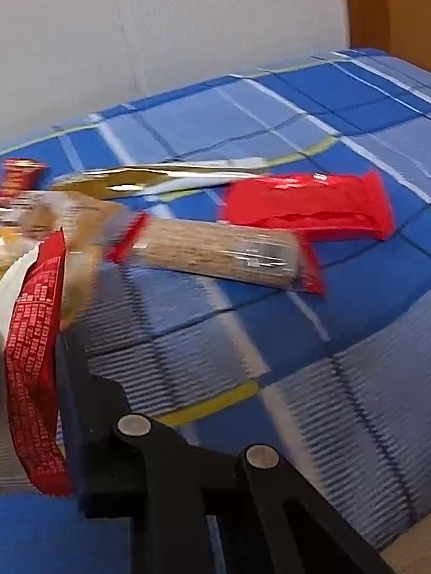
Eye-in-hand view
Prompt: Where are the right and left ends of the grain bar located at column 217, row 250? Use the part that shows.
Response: column 323, row 268 and column 110, row 233

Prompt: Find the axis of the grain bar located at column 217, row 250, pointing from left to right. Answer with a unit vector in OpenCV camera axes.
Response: [0.97, 0.19, -0.16]

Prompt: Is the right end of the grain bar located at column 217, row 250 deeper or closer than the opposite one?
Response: closer

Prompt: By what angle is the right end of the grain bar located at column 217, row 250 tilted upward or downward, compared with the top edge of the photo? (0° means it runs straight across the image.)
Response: 9° down

